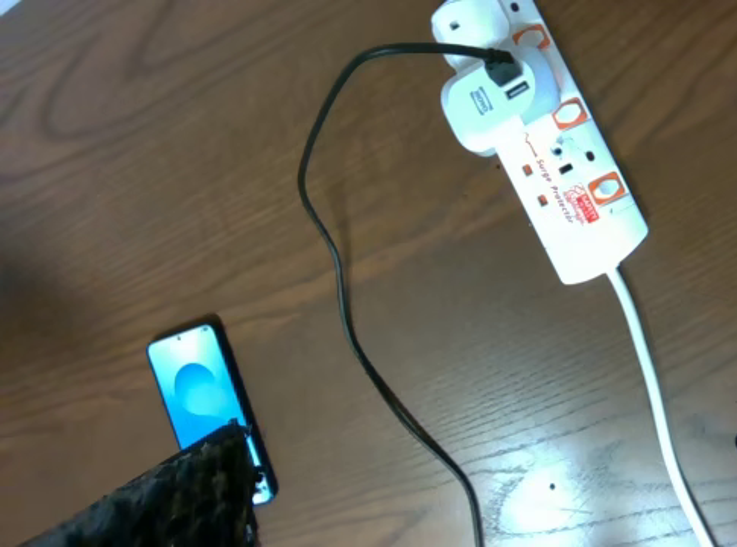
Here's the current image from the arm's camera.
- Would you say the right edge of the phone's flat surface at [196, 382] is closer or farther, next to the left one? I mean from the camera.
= Closer.
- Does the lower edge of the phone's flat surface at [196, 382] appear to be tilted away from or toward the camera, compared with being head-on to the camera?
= Away.
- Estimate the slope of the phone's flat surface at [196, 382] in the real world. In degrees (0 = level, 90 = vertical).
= 1 deg.
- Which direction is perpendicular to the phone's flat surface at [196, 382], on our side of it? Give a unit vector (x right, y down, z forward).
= [-0.42, 0.10, -0.90]
